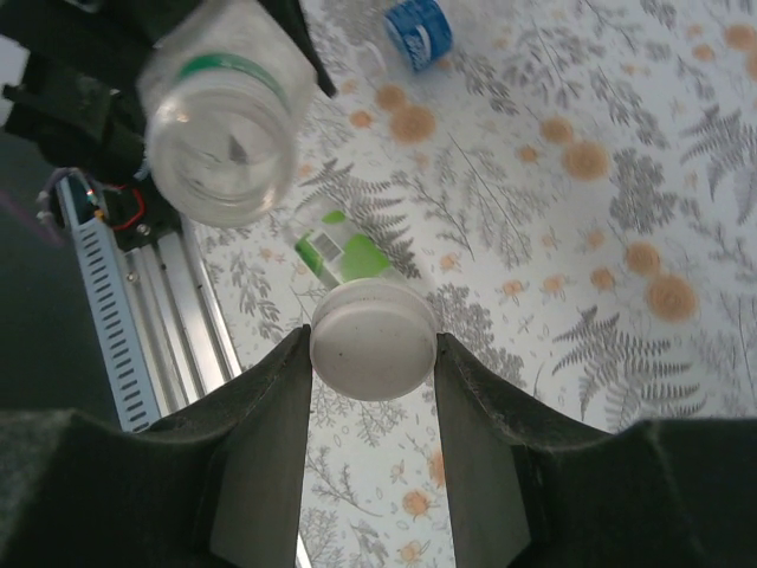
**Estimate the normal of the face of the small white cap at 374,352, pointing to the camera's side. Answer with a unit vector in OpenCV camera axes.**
[0.01, 0.44, -0.90]

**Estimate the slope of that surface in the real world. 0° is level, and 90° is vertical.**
43 degrees

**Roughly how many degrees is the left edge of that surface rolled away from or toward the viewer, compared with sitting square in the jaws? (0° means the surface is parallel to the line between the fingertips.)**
Toward by 1 degree

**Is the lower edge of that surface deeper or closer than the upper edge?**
Deeper

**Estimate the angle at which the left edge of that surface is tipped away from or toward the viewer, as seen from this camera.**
0 degrees

